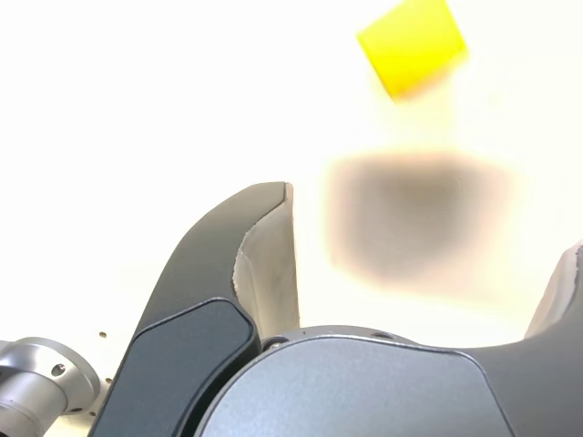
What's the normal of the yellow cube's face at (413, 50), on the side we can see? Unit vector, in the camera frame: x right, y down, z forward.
(-0.15, 0.39, -0.91)
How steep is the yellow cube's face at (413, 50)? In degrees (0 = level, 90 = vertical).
3 degrees.
